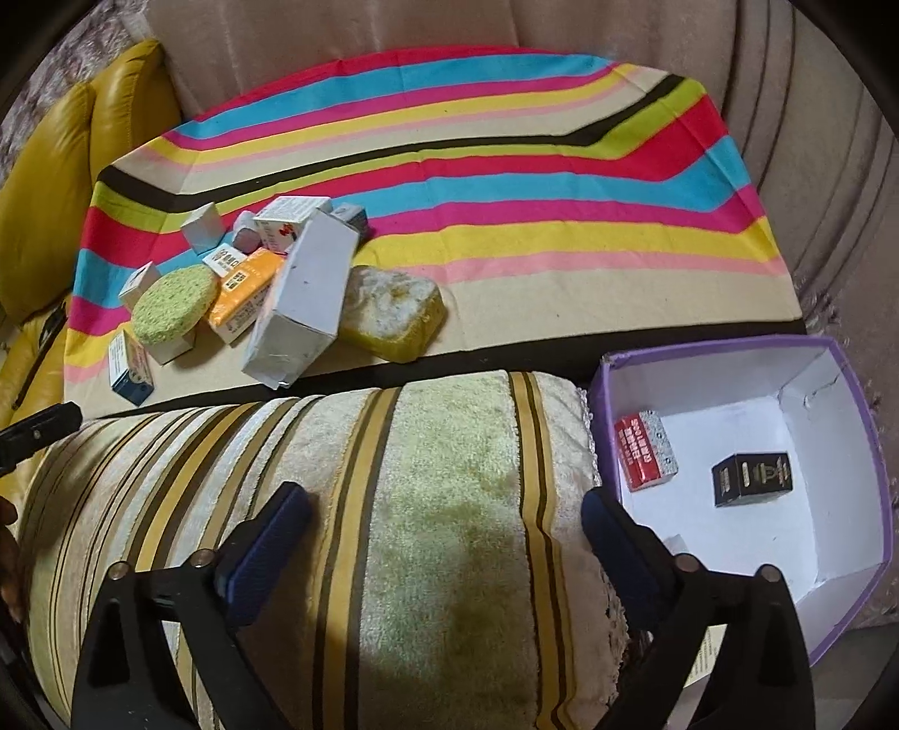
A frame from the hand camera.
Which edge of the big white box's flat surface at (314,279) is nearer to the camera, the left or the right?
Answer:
the left edge
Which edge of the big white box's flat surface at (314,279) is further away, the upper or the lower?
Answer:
the upper edge
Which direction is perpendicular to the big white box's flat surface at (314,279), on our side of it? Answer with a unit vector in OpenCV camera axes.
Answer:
[0.70, -0.40, -0.59]
